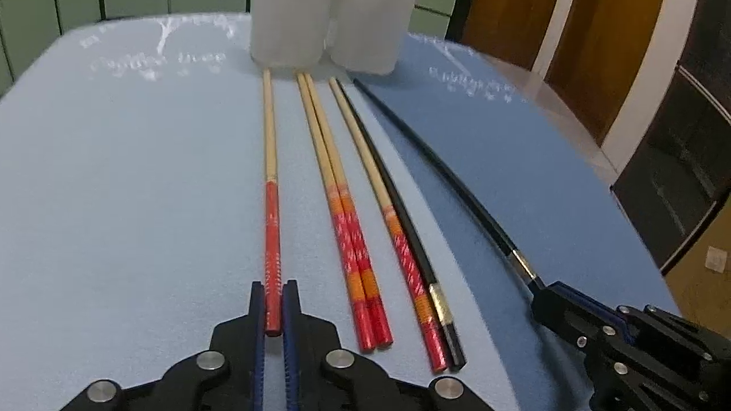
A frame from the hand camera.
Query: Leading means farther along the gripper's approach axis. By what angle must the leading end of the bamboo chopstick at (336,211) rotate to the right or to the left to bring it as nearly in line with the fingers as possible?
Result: Turn it 4° right.
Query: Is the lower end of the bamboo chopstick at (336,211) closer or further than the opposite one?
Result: Closer.
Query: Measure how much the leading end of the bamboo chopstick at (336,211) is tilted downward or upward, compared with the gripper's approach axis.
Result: 30° up.
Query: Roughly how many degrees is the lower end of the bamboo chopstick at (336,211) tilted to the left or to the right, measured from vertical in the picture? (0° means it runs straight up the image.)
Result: 14° right.
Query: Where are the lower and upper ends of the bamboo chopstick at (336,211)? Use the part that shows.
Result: (368,351) and (298,73)
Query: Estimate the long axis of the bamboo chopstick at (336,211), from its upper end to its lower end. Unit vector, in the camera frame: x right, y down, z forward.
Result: x=0.24, y=0.72, z=-0.65
